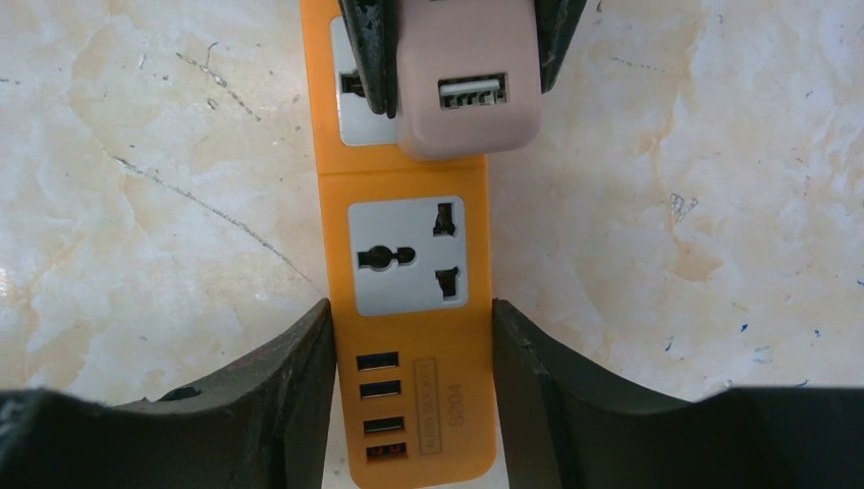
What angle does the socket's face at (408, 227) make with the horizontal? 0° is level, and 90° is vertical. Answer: 1 deg.
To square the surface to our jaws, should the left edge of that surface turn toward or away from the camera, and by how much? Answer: Turn it away from the camera by 7 deg.
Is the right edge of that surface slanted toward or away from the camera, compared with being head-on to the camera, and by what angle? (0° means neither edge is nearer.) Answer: Away by 4 deg.
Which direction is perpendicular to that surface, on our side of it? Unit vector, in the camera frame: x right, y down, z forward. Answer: x=0.13, y=0.17, z=-0.98
